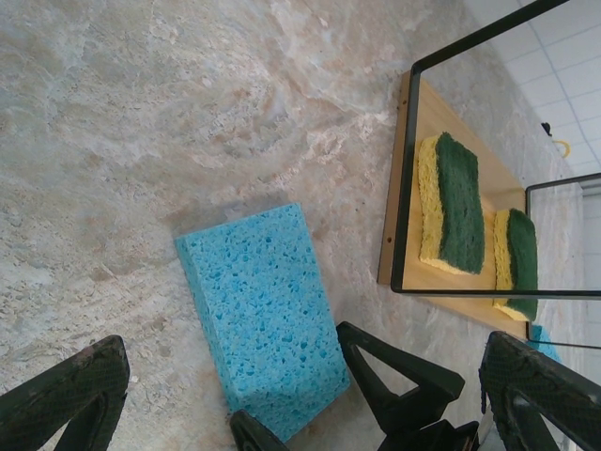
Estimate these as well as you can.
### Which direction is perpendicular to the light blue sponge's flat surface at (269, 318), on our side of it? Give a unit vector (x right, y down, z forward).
[0.66, -0.11, -0.74]

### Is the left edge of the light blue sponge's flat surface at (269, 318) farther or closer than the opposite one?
Closer

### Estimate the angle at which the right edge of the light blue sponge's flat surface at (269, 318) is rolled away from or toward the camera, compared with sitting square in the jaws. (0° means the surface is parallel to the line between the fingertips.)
42° away

